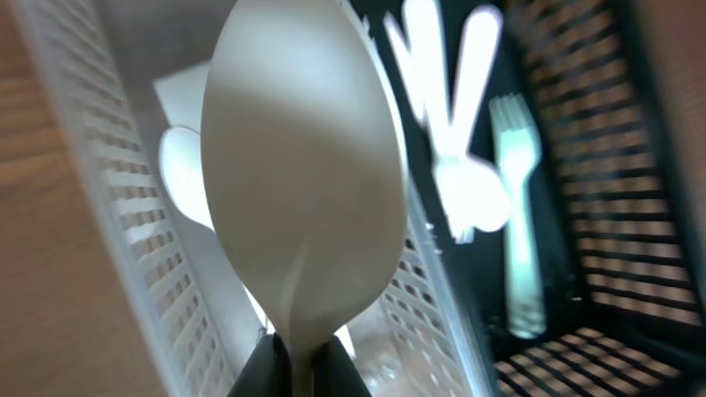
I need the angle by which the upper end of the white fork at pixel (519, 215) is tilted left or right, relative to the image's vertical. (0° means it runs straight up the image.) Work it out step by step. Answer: Ends: upper (514, 95); lower (524, 338)
Result: left by 2 degrees
